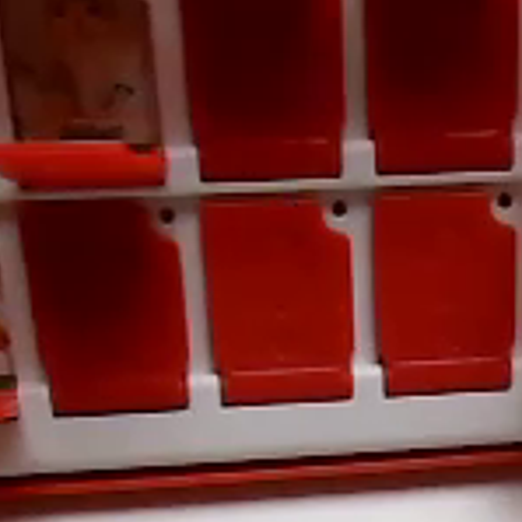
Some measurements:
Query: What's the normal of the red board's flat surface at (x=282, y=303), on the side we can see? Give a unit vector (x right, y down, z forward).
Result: (0.02, 0.02, -1.00)
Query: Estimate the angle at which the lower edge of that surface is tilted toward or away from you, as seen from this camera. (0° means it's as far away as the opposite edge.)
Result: away from me by 3 deg
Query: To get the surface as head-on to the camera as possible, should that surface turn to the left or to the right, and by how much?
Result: turn it to the left by 2 deg
